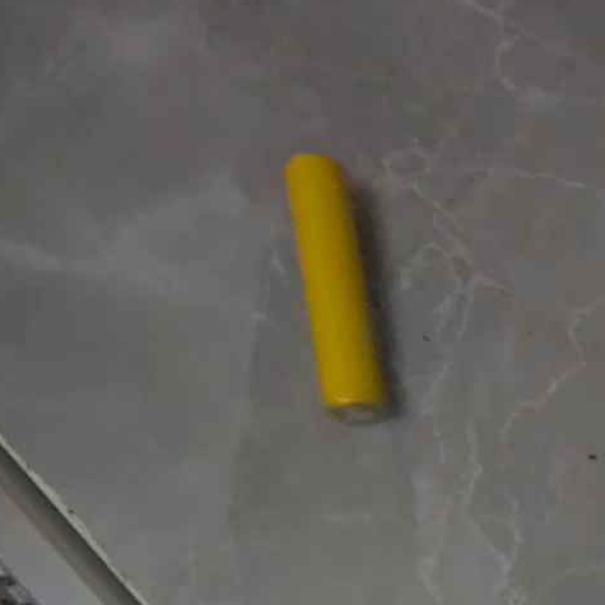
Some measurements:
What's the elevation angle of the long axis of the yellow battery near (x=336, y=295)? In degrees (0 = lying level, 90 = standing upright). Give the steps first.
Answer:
Ends: upper (x=313, y=154); lower (x=357, y=422)
Axis, lower to upper (right, down, forward): [-0.07, -0.88, 0.47]
Up: [-0.40, -0.44, -0.81]
Result: 2°
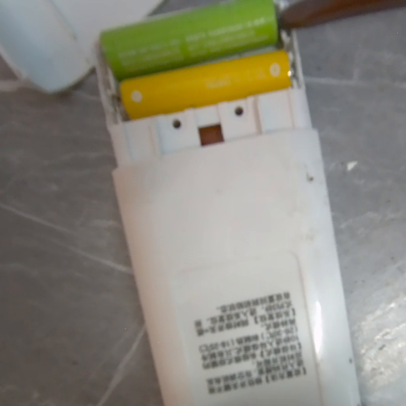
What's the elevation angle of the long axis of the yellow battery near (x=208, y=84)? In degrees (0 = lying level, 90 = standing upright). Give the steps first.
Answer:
Ends: right (x=289, y=67); left (x=122, y=102)
Axis, left to right (right, down, forward): [0.96, -0.22, -0.17]
Up: [-0.23, -0.09, -0.97]
Result: 2°
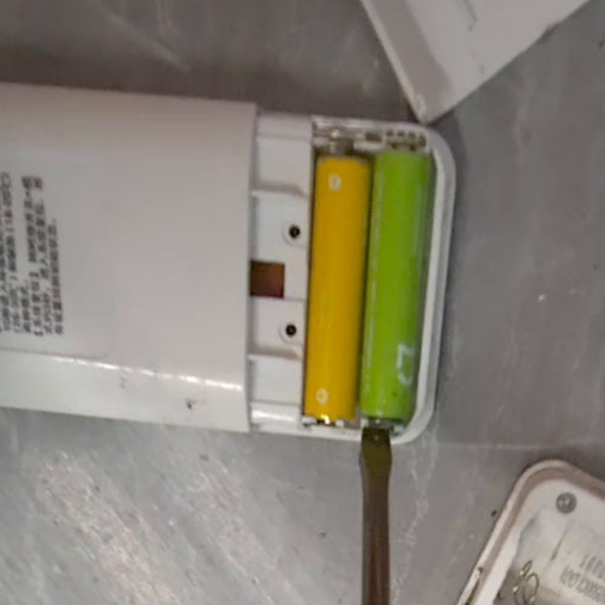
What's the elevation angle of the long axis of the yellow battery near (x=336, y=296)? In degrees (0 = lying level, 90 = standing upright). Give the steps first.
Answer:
Ends: lower (x=328, y=422); upper (x=345, y=155)
Axis, upper to lower (right, down, forward): [-0.08, 1.00, -0.02]
Up: [-0.17, -0.02, -0.99]
Result: 1°
